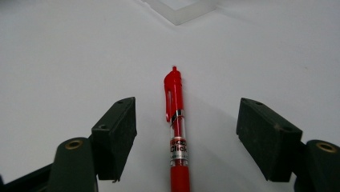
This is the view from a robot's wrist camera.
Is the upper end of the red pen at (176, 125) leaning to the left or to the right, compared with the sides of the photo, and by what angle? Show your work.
Ends: upper (170, 66); lower (182, 191)
Result: left by 5 degrees
